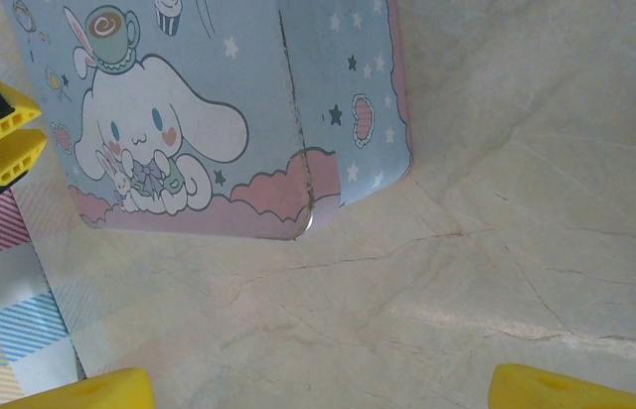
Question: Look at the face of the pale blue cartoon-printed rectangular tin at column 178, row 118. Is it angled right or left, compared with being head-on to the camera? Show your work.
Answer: Normal (right, down, forward): [-0.59, 0.27, -0.76]
Result: Left.

